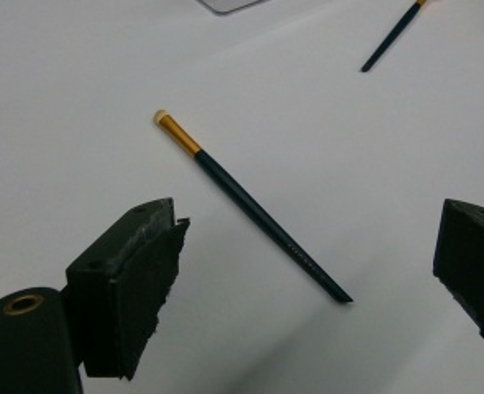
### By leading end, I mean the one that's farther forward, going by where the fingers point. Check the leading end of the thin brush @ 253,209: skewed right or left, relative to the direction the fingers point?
left

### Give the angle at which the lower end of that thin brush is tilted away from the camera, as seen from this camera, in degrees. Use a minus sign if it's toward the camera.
-26

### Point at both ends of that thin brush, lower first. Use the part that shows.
348,304 and 157,113

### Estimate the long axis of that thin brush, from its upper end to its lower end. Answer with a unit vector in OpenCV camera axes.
[0.64, 0.64, -0.43]

